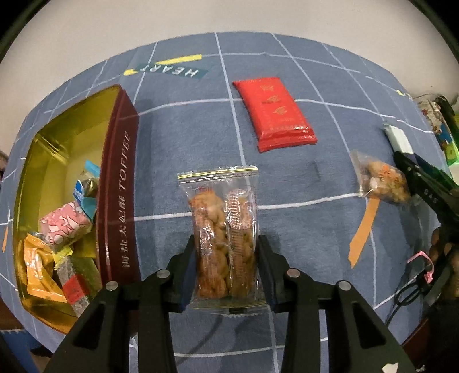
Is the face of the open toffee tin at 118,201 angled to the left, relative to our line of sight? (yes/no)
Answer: No.
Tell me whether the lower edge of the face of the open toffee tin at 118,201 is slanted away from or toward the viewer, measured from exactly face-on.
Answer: Toward.
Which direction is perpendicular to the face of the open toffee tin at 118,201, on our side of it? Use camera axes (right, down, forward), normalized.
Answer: x=0.98, y=-0.18, z=0.07
